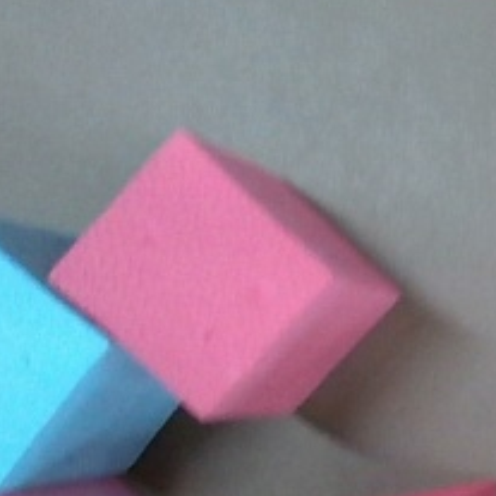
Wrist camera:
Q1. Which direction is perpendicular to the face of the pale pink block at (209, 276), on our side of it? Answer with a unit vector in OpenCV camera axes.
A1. (-0.43, -0.10, -0.90)

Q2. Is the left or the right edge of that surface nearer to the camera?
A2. the right edge

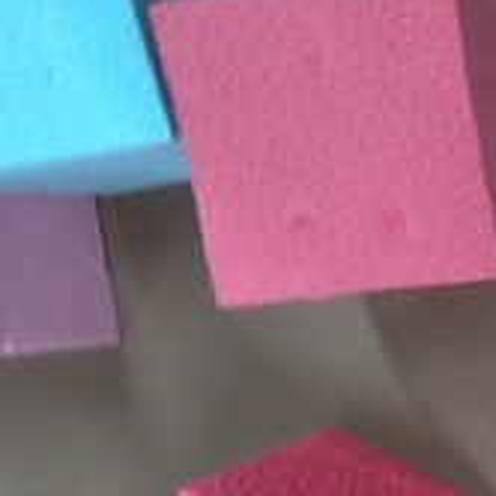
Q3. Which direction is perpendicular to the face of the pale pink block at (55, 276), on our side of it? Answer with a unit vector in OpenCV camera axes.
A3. (0.84, -0.09, -0.53)

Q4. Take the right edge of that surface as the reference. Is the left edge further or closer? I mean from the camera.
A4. closer

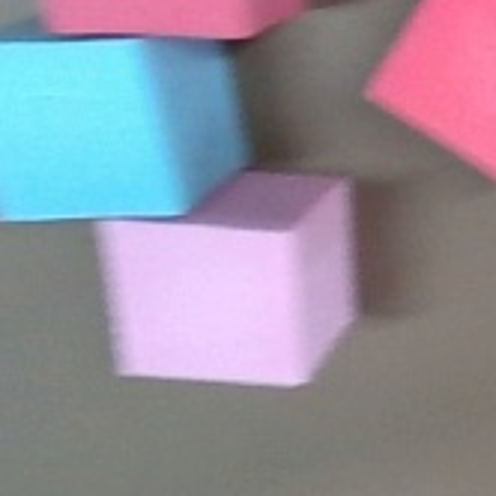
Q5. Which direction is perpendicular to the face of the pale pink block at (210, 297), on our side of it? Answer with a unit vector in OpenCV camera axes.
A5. (-0.35, 0.36, -0.86)

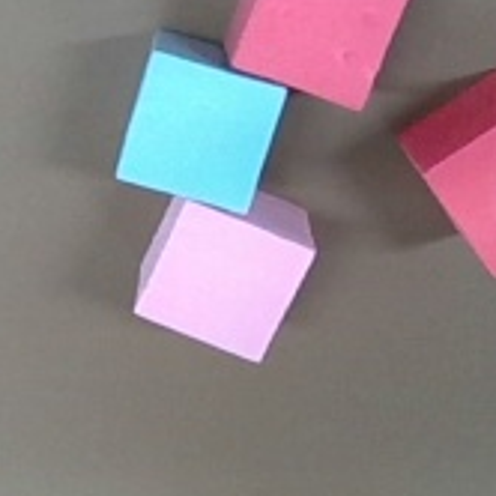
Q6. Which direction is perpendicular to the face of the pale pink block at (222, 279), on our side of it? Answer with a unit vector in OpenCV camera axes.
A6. (0.05, 0.34, -0.94)

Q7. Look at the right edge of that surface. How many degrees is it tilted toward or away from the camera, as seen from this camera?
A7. away from the camera by 2°

